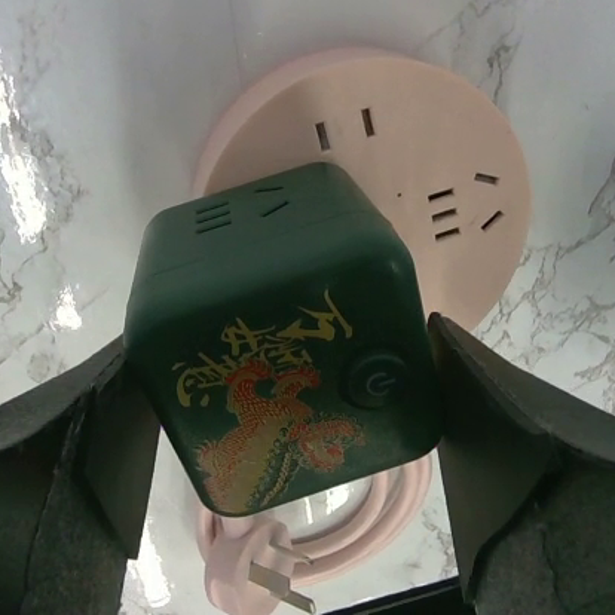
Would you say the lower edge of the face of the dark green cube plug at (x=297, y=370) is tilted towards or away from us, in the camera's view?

Away.

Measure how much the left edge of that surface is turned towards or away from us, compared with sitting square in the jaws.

8° towards.

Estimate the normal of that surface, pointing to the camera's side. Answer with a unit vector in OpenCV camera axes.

(0.15, 0.47, -0.87)

